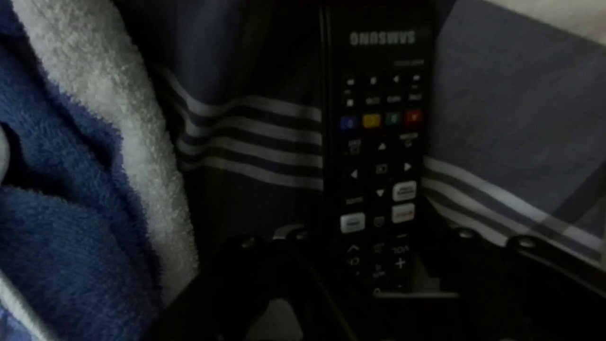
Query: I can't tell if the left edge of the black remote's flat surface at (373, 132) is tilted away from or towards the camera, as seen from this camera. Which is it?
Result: Towards.
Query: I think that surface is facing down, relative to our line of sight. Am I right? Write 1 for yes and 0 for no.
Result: 1
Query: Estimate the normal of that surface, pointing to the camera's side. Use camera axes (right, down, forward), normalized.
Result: [0.12, 0.33, -0.94]
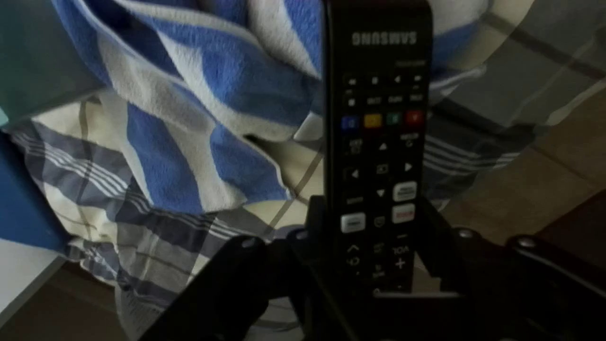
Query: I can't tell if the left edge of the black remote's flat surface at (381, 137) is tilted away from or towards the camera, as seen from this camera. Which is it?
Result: Towards.
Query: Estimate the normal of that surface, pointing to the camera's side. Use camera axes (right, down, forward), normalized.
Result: [0.25, 0.29, -0.92]
